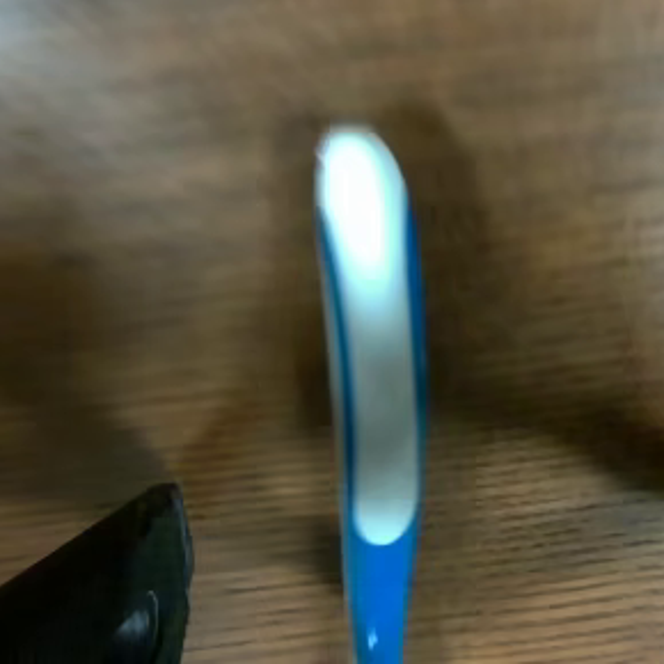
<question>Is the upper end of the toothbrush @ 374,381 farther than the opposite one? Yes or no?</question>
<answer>No.</answer>
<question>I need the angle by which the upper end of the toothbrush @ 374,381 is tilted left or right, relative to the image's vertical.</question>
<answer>Left by 2°.</answer>
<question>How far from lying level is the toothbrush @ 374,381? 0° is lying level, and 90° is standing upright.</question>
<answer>3°.</answer>
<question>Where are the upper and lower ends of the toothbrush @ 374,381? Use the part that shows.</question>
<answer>365,128 and 384,662</answer>
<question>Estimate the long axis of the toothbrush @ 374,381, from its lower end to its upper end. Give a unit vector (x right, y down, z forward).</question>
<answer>[-0.06, -0.87, -0.49]</answer>
